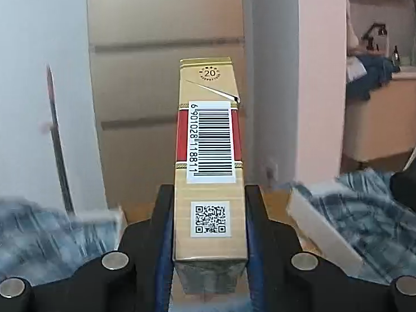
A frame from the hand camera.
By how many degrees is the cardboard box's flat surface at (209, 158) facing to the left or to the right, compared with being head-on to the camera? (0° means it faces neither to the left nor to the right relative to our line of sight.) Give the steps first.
Normal (right, down, forward): [-0.02, -0.54, -0.84]
Result: left by 1 degree
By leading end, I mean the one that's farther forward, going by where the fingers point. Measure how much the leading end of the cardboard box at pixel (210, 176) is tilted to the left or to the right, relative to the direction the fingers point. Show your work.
Ends: upper (208, 58); lower (211, 294)
Axis, lower to upper (right, down, forward): [-0.01, -0.85, 0.53]
Fingers: [-0.01, -0.40, 0.92]
Result: 0 degrees
